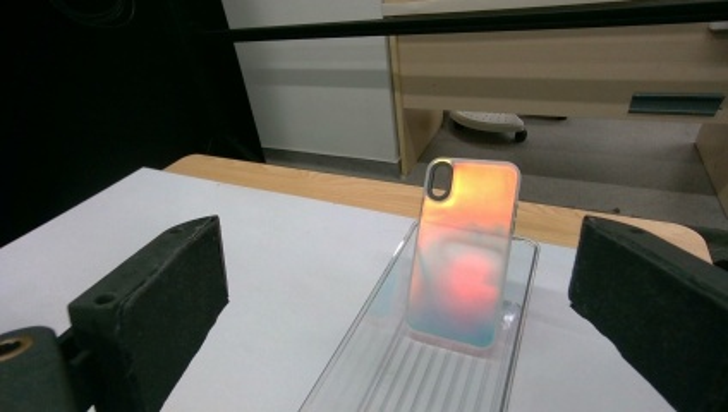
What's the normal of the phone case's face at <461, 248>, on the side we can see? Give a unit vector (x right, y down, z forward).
(-0.37, -0.11, -0.92)
